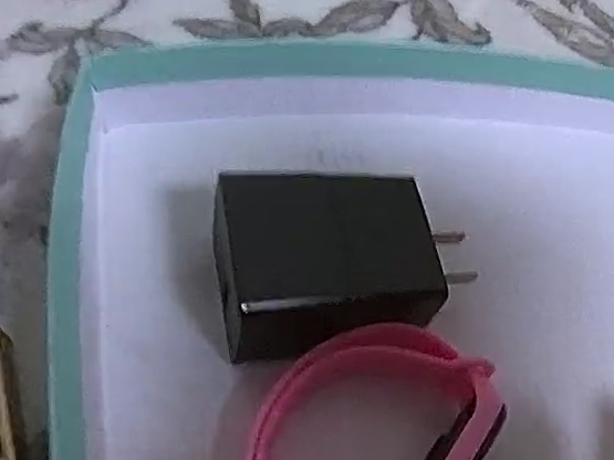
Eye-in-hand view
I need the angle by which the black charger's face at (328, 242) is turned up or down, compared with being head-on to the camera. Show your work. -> Normal (right, down, forward): [0.21, -0.55, -0.81]
Result: 33° up
